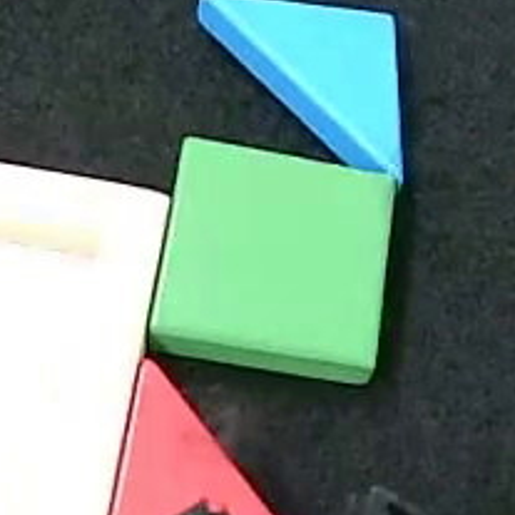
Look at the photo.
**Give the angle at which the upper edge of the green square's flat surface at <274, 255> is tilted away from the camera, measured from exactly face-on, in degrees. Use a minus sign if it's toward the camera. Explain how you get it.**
Normal (right, down, forward): (0.07, -0.45, -0.89)
Result: 27

